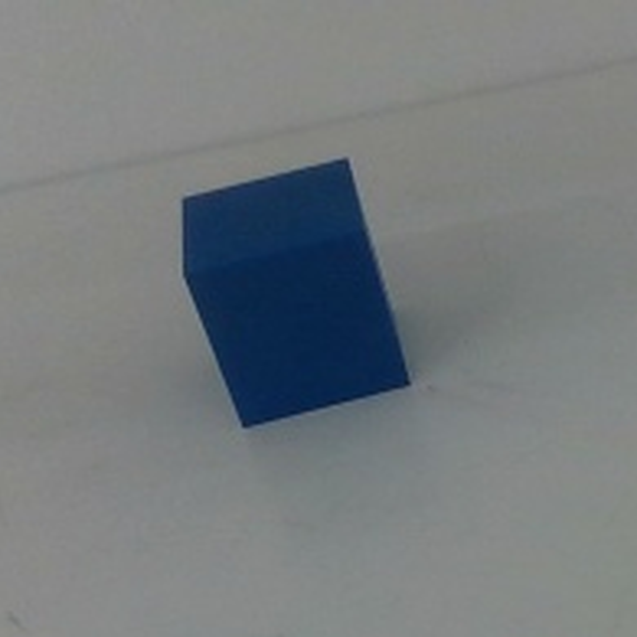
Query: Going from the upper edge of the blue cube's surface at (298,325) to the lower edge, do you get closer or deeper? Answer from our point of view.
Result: deeper
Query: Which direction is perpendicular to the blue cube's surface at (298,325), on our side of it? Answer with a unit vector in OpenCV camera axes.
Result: [0.08, 0.46, -0.88]
